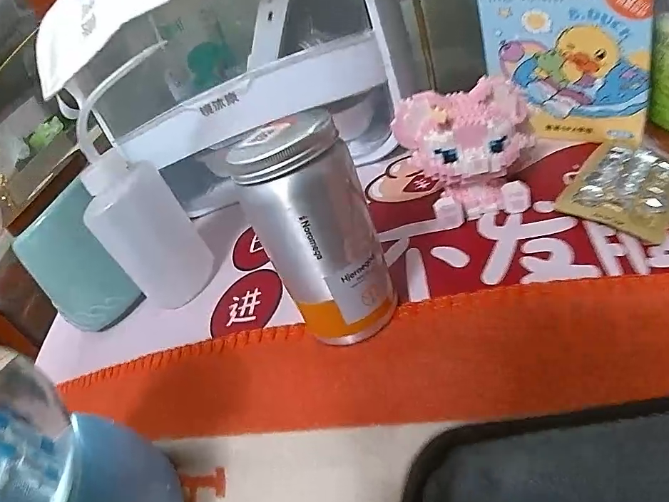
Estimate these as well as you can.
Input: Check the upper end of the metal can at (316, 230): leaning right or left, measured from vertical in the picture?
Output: Left.
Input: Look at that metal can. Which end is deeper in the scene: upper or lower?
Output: The lower end.
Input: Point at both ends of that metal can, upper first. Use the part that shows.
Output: (275, 121) and (361, 340)
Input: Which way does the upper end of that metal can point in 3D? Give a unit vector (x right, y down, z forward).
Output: [-0.32, -0.81, -0.49]
